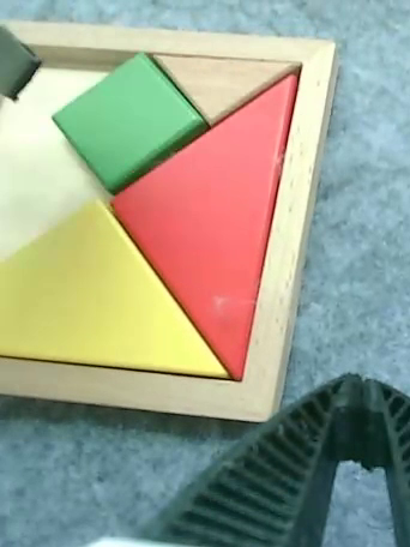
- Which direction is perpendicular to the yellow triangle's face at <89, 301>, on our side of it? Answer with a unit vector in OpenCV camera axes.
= (-0.35, -0.30, -0.89)
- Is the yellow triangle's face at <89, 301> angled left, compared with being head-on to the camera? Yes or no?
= Yes
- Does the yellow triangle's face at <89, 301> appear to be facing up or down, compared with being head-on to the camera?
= Up
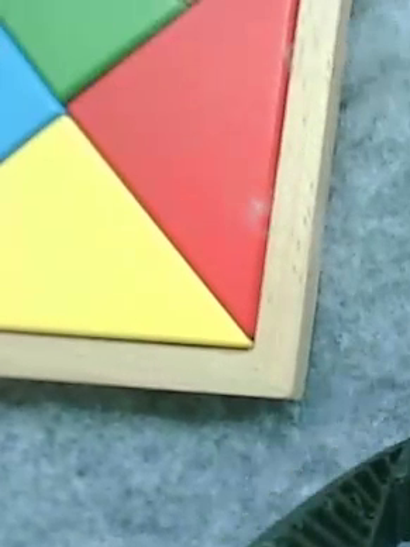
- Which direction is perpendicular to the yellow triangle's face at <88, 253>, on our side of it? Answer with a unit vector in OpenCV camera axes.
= (-0.40, -0.22, -0.89)
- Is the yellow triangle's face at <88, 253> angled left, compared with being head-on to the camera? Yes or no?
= Yes
